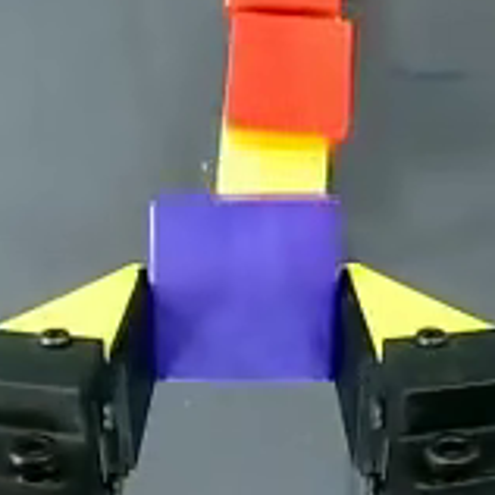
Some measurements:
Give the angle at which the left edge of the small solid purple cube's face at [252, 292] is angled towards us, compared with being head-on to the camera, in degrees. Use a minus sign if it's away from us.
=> 0
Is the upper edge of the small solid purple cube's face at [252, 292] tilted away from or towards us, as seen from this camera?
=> Towards.
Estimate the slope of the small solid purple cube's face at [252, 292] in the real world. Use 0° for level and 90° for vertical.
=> 7°.
